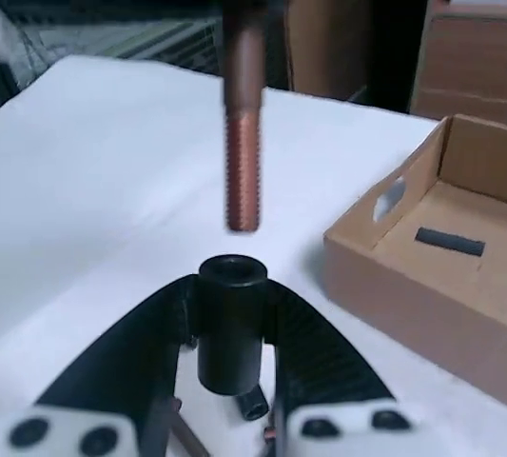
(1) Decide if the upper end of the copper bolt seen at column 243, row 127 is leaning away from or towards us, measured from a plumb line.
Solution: away
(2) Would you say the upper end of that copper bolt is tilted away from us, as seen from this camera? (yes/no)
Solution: no
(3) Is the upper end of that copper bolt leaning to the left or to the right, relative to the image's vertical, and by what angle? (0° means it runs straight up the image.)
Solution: 0°
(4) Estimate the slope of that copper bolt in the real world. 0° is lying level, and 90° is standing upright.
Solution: 70°
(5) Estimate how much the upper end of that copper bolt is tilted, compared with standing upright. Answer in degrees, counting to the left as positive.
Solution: -7
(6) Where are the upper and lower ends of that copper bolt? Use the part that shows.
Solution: column 244, row 9 and column 243, row 231
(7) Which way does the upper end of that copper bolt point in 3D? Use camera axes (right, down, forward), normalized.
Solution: (0.01, -0.93, -0.37)
